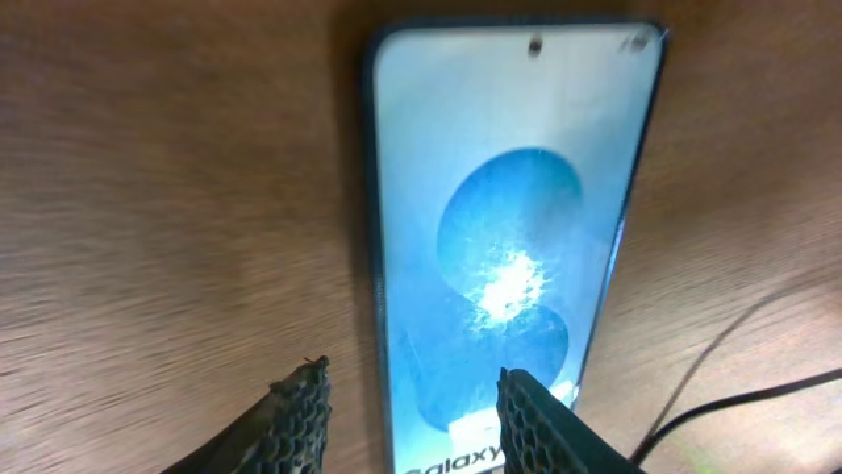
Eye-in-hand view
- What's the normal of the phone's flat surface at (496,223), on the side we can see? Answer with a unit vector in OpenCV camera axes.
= x=0.33, y=0.45, z=-0.83
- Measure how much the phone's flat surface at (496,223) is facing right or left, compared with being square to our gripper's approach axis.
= Right by 19 degrees.
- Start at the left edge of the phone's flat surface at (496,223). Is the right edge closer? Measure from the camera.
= No.
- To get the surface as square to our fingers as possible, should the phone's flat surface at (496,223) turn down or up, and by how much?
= Turn it up by 2 degrees.
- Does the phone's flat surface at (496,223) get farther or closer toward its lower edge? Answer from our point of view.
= Farther.
